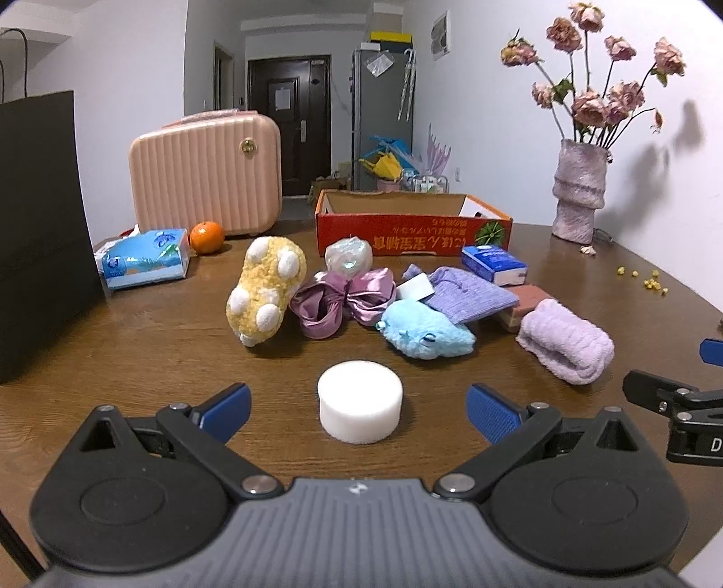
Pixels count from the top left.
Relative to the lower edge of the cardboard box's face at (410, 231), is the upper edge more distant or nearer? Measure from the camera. nearer
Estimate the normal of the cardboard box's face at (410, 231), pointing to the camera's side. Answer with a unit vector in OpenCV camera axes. (0.07, 0.50, -0.87)
